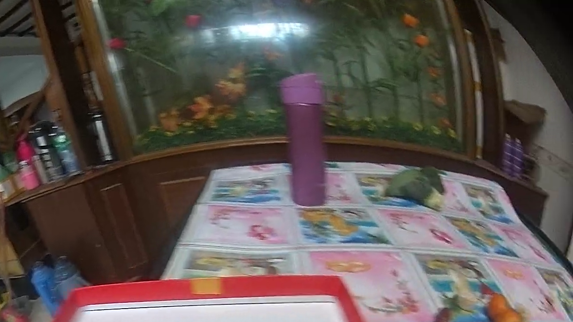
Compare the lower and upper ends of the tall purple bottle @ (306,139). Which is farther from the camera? the lower end
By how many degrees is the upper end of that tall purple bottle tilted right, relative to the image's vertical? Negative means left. -6
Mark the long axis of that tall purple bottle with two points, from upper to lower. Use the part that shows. (296,73) and (310,206)
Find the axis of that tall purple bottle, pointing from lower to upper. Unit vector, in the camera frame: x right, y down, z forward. x=-0.07, y=-0.97, z=-0.25
